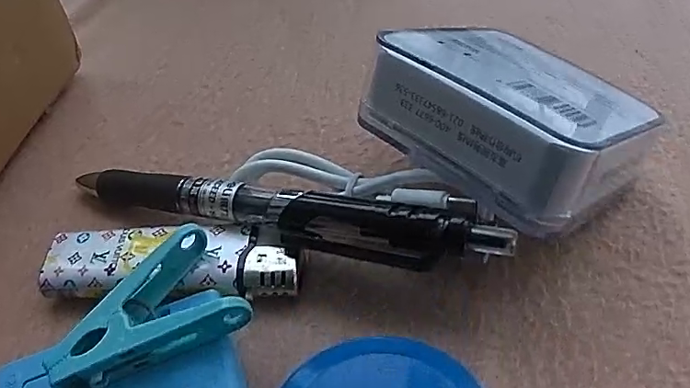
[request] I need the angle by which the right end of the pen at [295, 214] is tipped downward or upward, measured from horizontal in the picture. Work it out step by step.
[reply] Ends: right [513, 255]; left [77, 177]
Result: 10° down
